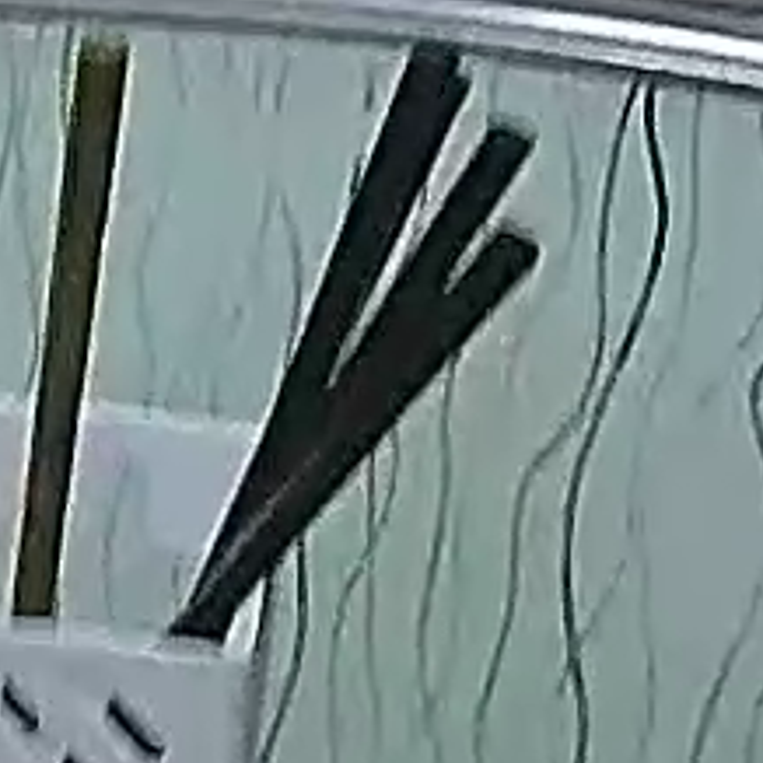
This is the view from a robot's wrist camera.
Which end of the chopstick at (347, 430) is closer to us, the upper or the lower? The upper end
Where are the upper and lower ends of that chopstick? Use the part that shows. (522, 227) and (174, 636)
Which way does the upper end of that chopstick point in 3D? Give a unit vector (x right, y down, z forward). x=0.53, y=-0.63, z=-0.57
